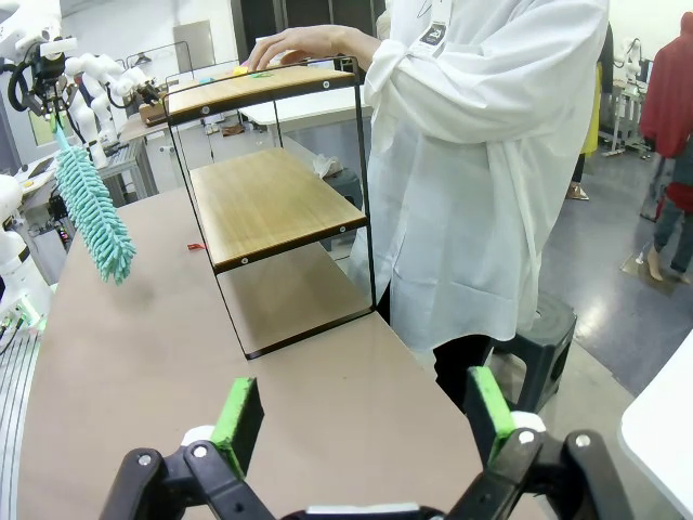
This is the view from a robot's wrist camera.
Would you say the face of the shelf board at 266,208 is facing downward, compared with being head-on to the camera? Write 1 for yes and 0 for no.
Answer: 0
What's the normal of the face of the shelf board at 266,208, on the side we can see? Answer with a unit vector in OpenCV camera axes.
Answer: x=-0.10, y=-0.82, z=-0.56
